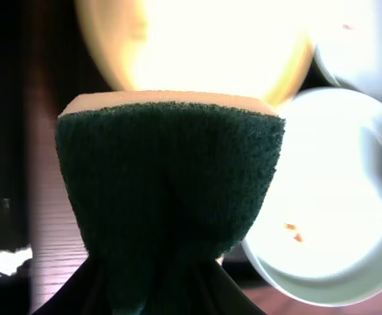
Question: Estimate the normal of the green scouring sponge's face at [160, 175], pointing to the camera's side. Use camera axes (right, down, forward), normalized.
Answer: [0.15, 0.31, -0.94]

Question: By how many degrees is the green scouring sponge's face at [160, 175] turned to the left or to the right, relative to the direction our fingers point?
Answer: 1 degree to the right

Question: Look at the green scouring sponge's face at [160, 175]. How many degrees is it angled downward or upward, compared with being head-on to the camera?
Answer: 22 degrees downward

